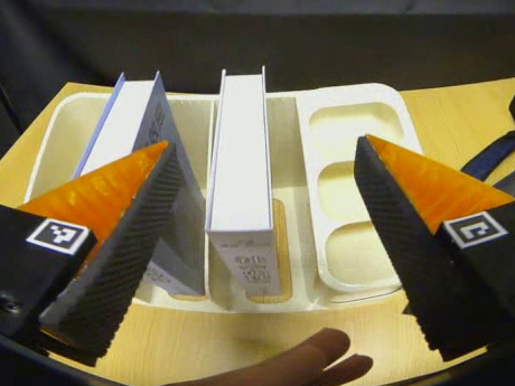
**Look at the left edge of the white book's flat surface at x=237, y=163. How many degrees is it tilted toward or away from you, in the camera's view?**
5 degrees away

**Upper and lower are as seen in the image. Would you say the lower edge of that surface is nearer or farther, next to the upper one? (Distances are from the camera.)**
Nearer

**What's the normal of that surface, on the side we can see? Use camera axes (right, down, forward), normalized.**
[-0.03, -0.54, -0.84]

